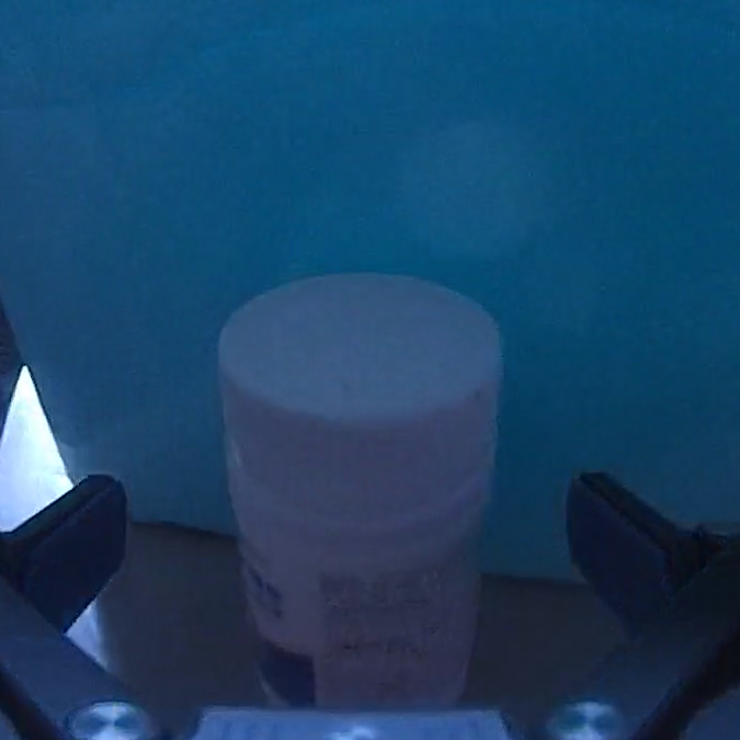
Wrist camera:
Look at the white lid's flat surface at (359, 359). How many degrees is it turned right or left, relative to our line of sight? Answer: 2° left
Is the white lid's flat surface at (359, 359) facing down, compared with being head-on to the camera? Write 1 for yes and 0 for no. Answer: 0
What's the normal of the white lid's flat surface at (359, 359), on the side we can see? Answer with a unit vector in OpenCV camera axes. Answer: [-0.01, -0.83, -0.56]
